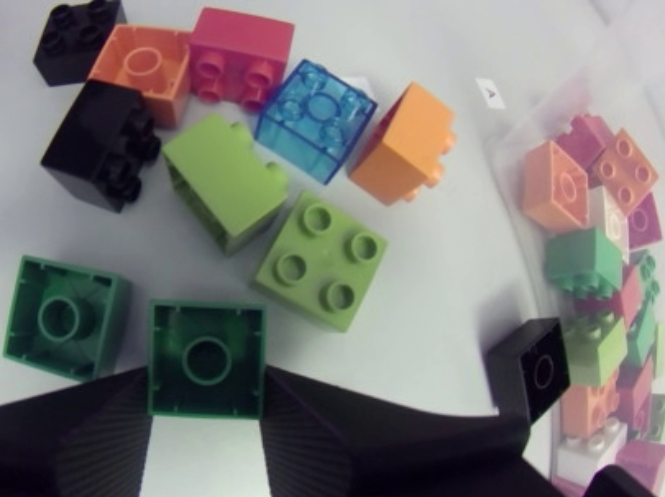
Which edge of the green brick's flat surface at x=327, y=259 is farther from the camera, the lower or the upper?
The upper edge.

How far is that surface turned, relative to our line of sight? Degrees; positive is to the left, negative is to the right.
-17

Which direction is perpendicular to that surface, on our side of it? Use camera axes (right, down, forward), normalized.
(0.30, -0.18, -0.93)

